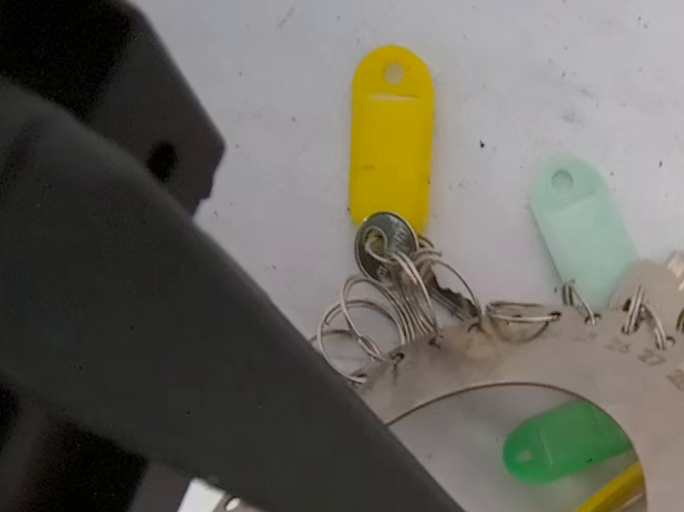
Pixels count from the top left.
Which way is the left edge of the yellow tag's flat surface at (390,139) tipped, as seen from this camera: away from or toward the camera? Away from the camera.
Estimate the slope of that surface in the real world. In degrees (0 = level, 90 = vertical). 4°.
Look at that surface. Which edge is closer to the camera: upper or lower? The lower edge.
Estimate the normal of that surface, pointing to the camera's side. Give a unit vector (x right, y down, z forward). (-0.28, -0.38, -0.88)
